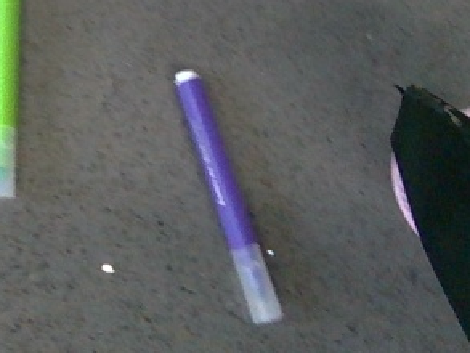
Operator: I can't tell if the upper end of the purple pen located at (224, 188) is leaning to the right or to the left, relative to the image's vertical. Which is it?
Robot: Left
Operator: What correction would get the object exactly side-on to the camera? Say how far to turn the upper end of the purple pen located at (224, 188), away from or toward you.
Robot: Turn it toward me by 3 degrees
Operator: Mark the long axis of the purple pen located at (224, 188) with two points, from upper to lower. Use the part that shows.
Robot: (183, 70) and (269, 322)
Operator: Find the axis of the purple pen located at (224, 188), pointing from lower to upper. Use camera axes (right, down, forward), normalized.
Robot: [-0.31, -0.95, 0.07]
